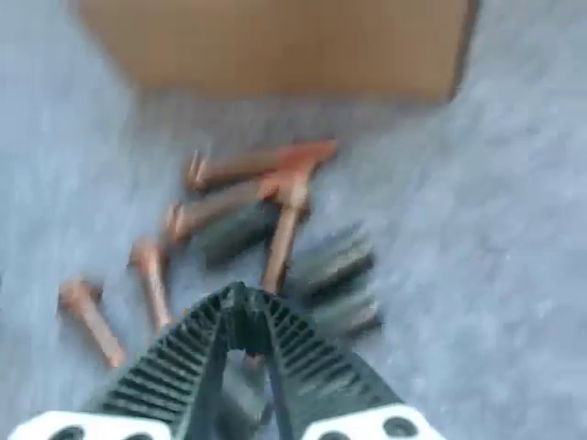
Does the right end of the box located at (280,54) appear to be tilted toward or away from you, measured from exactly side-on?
Toward me
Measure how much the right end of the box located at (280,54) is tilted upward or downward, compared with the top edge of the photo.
0 degrees
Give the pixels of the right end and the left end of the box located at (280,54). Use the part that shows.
(469,54) and (85,54)
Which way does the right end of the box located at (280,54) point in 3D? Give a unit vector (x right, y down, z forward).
x=0.95, y=0.11, z=-0.28
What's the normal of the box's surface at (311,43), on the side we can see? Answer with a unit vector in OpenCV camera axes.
x=-0.20, y=0.91, z=-0.36
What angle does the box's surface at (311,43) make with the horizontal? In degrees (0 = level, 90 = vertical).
87 degrees
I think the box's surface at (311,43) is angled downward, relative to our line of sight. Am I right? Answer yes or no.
Yes
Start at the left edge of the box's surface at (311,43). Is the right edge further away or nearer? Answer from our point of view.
Nearer
